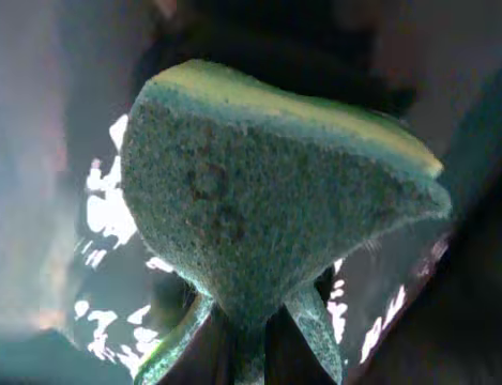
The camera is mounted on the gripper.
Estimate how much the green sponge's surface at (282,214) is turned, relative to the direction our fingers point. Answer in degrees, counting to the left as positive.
3
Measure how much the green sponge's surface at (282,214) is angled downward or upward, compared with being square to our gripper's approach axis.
13 degrees up.
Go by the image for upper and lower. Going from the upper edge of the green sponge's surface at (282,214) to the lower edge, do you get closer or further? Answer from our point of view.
Further.
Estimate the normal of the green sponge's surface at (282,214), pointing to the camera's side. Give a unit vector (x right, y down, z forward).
[-0.05, 0.22, -0.97]
